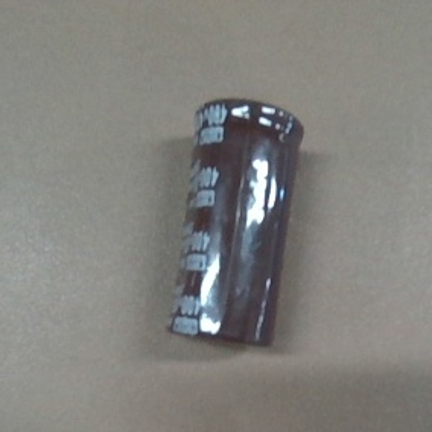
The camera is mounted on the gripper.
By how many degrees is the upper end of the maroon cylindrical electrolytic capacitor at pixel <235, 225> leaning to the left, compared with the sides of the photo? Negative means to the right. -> -8
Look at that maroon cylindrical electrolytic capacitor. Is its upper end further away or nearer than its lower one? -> Further away
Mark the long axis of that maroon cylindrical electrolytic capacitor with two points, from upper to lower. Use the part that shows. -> <251, 101> and <219, 340>
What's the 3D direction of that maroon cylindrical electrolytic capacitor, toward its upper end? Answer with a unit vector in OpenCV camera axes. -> x=0.14, y=-0.97, z=0.20
